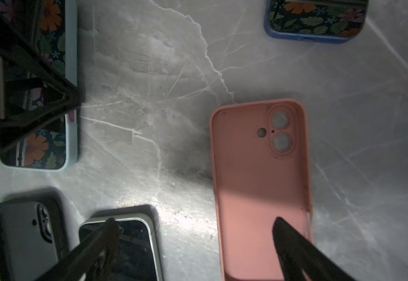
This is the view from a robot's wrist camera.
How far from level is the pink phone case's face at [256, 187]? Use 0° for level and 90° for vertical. 1°
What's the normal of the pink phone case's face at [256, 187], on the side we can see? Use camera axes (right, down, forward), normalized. (-0.05, 0.07, -1.00)
